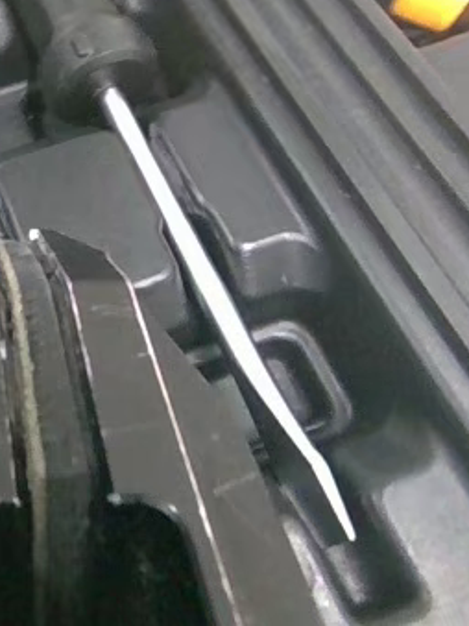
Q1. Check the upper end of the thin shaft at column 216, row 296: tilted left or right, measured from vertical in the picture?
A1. Left

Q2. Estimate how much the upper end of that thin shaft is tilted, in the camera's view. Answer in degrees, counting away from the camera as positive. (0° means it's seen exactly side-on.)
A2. 14

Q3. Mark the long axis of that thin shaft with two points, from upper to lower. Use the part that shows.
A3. column 104, row 89 and column 348, row 541

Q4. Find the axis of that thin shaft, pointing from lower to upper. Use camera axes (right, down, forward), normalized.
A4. [-0.44, -0.88, 0.19]

